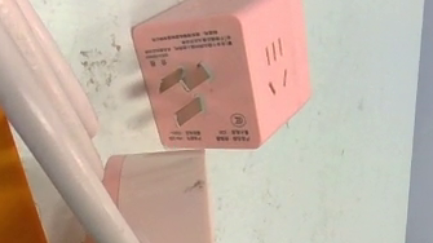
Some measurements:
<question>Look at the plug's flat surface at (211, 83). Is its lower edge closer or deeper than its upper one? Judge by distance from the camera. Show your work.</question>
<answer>Normal (right, down, forward): [-0.48, 0.36, -0.80]
Result: Deeper.</answer>
